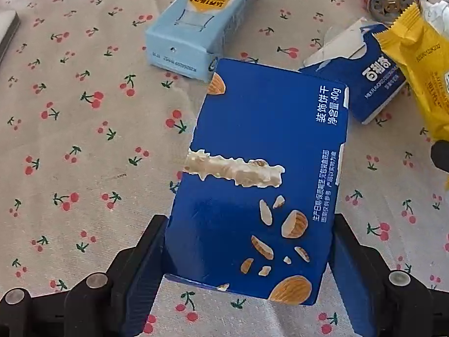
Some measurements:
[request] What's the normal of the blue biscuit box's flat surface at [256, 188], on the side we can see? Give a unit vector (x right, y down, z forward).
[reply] [-0.08, -0.27, -0.96]
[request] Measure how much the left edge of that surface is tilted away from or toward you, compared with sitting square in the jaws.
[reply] 1° away from me
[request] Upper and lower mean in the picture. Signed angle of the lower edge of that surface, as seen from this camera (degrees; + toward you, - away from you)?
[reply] 12
